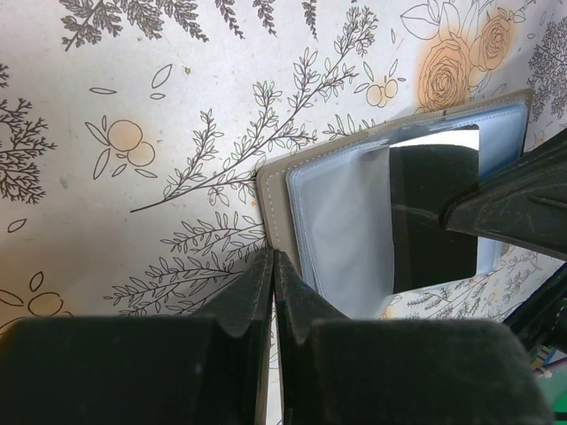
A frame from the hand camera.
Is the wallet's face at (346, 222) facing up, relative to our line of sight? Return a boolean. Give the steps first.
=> Normal (right, down, forward): (0.47, 0.25, -0.85)
Result: false
